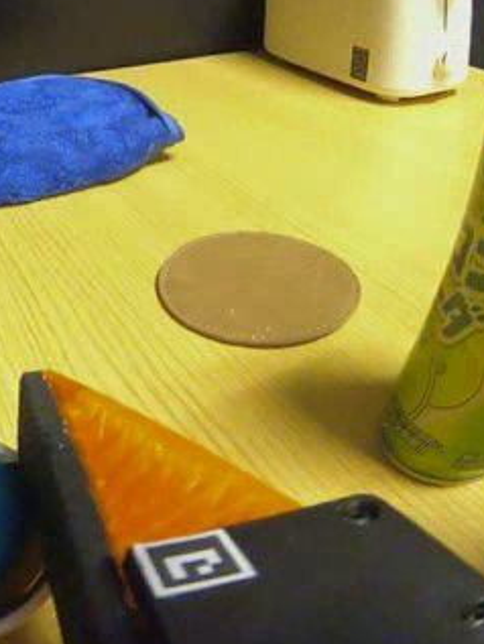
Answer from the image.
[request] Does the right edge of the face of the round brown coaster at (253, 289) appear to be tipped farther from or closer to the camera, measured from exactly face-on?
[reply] farther
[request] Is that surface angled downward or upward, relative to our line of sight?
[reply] up
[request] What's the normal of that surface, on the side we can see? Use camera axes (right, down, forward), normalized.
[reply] [0.15, -0.77, -0.62]
